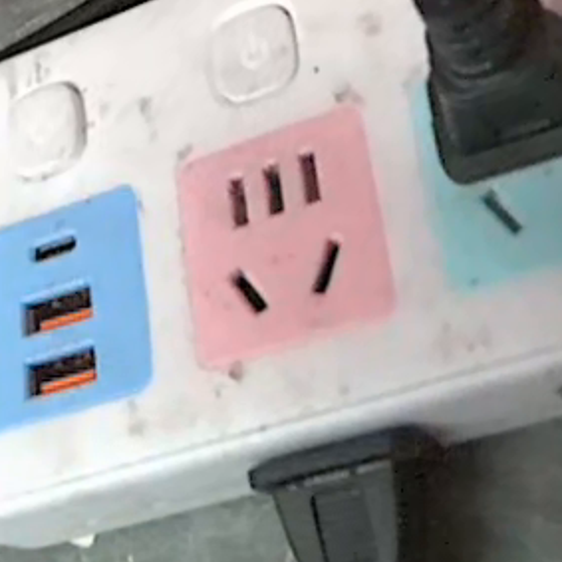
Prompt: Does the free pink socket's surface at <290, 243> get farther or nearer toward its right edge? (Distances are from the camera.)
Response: Nearer

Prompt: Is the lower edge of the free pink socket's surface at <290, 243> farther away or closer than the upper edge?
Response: Closer

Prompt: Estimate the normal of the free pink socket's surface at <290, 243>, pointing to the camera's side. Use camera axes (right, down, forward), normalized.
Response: x=-0.42, y=-0.25, z=-0.87

